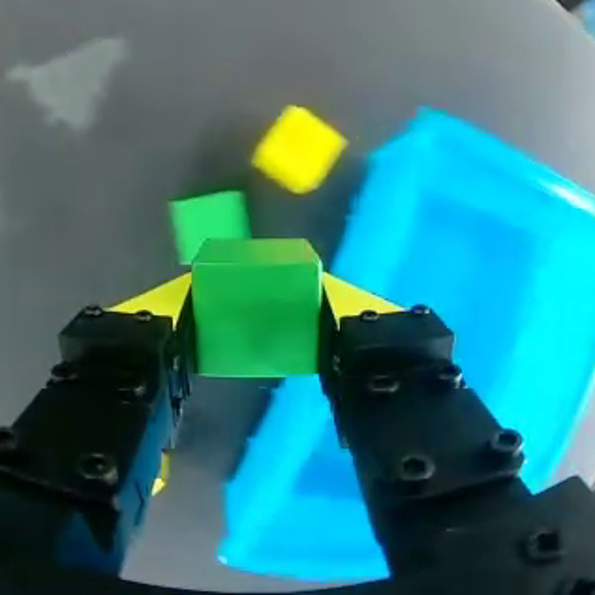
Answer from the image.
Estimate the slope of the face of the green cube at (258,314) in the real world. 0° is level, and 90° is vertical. 11°
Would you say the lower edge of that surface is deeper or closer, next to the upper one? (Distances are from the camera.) deeper
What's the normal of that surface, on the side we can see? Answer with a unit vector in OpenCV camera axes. x=0.08, y=0.32, z=-0.94
